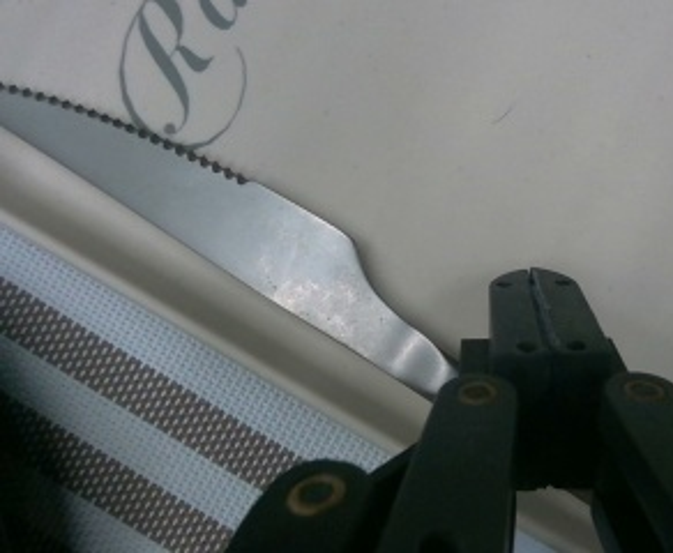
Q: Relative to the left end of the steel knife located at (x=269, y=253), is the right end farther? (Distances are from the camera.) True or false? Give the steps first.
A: Ends: right (x=454, y=375); left (x=8, y=81)
Axis, left to right (right, down, forward): [0.80, 0.55, -0.26]
Result: False.
